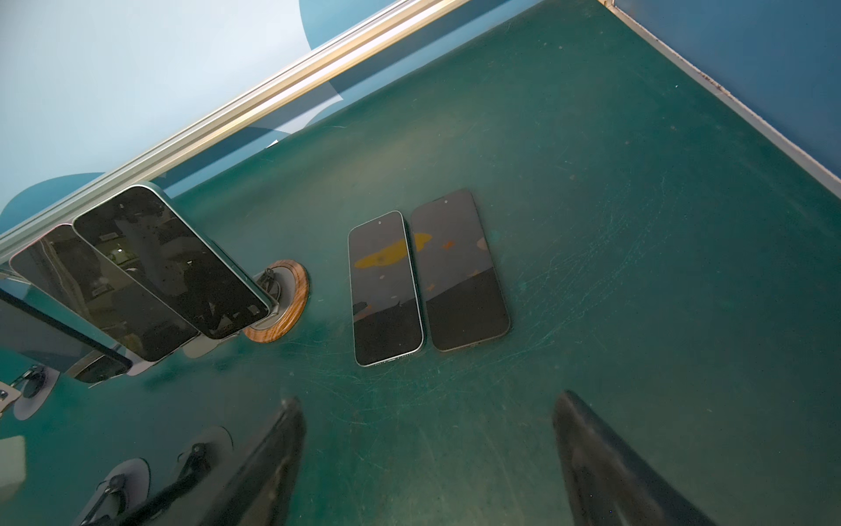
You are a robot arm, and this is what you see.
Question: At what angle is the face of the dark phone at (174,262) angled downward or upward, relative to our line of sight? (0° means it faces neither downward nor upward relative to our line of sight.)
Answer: 37 degrees downward

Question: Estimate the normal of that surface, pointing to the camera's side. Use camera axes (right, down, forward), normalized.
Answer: [0.17, 0.56, -0.81]

